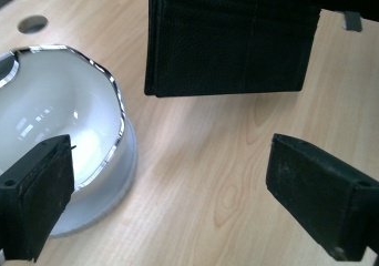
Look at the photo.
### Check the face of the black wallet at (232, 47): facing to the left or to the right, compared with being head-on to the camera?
right

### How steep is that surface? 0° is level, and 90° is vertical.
56°

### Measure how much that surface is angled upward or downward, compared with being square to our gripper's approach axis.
down by 2°

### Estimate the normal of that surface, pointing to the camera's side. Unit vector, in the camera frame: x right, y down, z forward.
[0.58, 0.30, -0.75]

